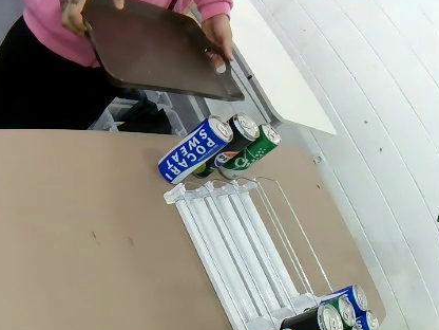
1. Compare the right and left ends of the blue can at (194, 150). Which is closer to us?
right
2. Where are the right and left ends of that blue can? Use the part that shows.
(226, 123) and (163, 177)
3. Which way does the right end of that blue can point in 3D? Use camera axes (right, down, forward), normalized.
x=0.70, y=-0.55, z=-0.45
